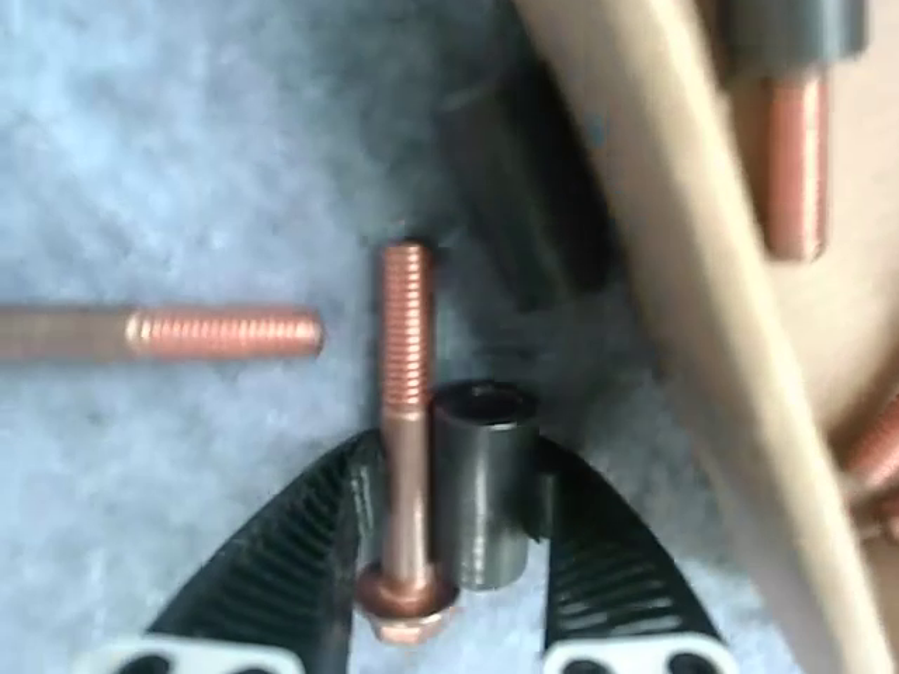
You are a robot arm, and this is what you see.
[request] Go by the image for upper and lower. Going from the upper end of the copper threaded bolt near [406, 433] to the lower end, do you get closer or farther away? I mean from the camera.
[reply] Farther away
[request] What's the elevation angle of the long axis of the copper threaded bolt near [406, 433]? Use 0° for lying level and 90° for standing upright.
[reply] 11 degrees
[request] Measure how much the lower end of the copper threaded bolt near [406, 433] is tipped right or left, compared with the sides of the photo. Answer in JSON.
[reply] {"direction": "none", "degrees": 0}
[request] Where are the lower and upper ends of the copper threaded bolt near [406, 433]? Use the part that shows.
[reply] [404, 644] and [407, 243]
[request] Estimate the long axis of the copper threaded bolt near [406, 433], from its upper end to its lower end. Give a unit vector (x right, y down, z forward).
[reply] x=-0.02, y=0.99, z=0.15
